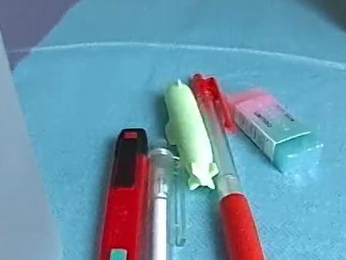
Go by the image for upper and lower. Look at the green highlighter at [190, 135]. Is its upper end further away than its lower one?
yes
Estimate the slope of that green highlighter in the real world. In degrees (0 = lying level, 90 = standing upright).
8 degrees
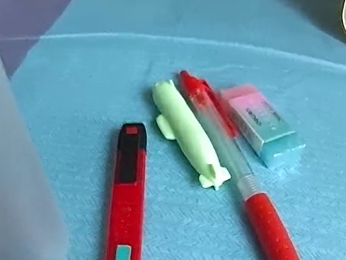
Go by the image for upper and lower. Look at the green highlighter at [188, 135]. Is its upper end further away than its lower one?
yes
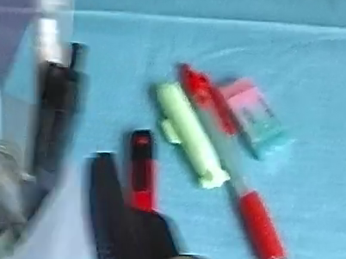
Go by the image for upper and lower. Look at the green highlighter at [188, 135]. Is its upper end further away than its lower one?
yes
